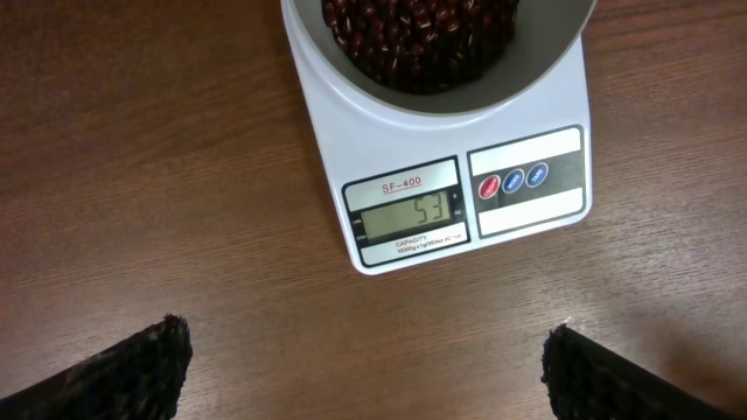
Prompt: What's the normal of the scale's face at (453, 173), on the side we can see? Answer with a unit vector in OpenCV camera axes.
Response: x=0.07, y=0.31, z=-0.95

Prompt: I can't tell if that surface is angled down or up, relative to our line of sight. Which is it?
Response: down

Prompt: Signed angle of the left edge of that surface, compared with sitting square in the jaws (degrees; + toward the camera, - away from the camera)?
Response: 4

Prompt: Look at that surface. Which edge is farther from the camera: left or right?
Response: right

